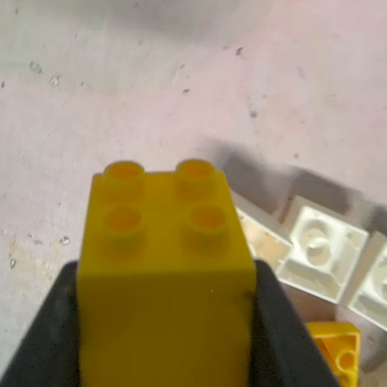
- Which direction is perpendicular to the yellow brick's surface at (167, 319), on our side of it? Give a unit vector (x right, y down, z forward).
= (0.10, 0.51, -0.86)
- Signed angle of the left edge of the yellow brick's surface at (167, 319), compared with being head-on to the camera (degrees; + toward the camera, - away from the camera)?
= 4
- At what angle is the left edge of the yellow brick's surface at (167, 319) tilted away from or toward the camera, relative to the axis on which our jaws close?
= toward by 1 degree
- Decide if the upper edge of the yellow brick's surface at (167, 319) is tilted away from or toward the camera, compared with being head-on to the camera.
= toward
